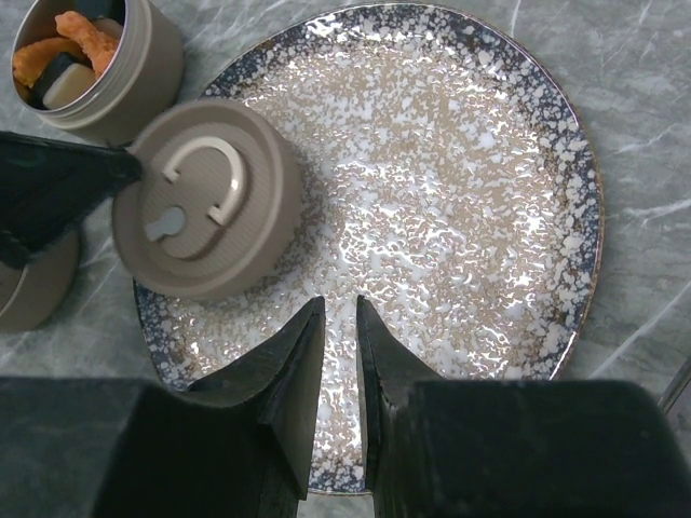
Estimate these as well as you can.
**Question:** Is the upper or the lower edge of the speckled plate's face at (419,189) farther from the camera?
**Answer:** Upper.

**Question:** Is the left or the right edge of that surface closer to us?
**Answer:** Right.

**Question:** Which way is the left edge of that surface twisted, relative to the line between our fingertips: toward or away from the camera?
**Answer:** Away.

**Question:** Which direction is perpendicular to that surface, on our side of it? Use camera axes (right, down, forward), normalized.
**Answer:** (-0.35, -0.16, -0.92)

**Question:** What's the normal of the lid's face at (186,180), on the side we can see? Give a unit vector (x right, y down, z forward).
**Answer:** (-0.33, -0.20, -0.92)

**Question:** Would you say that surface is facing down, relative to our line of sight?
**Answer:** Nope.

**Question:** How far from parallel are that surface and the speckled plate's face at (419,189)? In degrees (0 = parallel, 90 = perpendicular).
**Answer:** 2 degrees.

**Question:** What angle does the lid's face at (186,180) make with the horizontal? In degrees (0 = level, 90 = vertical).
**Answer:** 4 degrees.

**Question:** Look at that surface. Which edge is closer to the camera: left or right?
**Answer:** Right.

